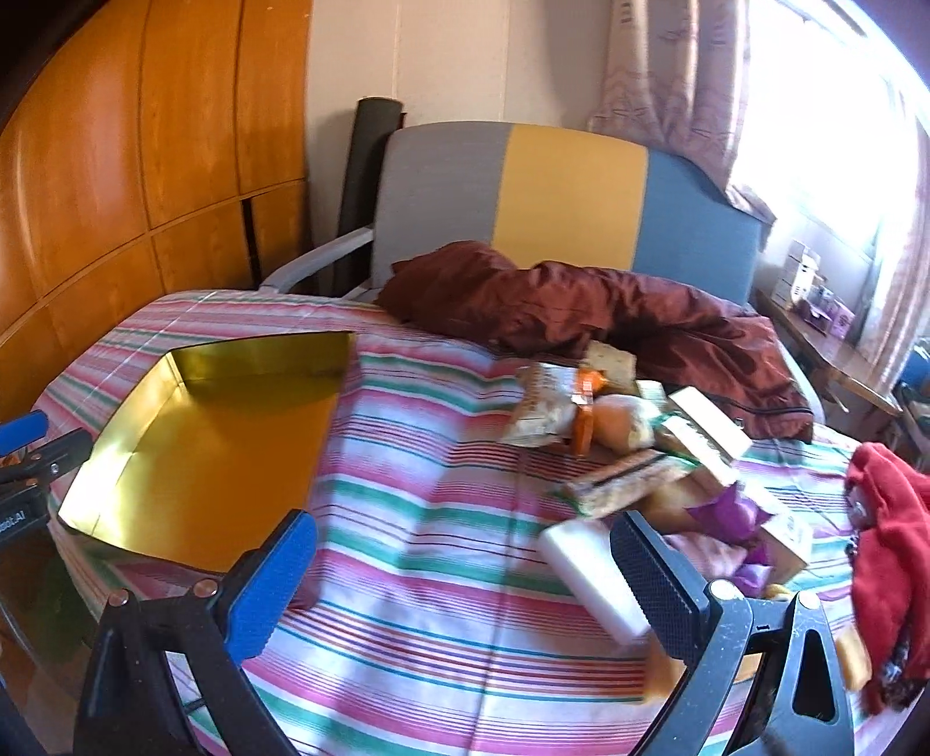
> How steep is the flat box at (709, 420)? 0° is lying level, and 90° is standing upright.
3°.
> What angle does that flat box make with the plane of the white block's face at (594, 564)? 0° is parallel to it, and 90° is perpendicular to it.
1°.
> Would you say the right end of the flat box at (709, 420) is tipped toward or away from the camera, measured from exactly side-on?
Toward the camera.
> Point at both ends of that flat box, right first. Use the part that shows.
(744, 453) and (673, 388)
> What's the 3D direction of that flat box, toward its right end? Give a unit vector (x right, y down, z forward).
(0.49, 0.57, -0.66)
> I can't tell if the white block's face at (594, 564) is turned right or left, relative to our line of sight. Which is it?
Right.
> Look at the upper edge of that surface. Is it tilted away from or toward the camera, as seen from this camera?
Away from the camera.
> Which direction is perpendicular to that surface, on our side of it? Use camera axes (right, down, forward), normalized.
(0.14, -0.82, -0.56)
